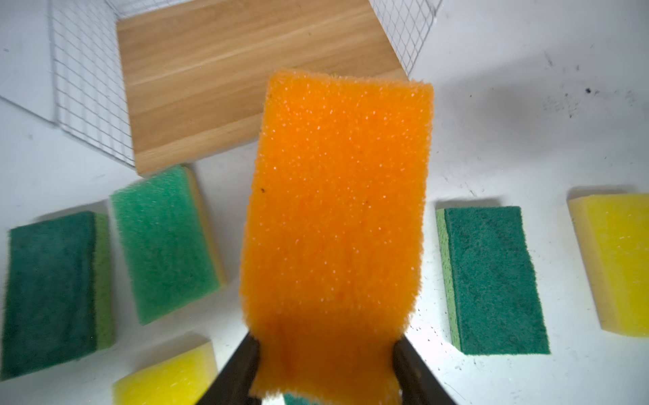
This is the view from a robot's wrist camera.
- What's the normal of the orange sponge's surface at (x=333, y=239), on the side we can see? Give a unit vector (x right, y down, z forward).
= [0.01, -0.15, -0.99]
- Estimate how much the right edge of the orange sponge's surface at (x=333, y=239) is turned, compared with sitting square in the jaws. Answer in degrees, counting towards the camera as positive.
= 0
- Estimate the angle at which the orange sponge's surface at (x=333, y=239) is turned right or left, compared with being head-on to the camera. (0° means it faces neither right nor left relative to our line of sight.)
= 3° right
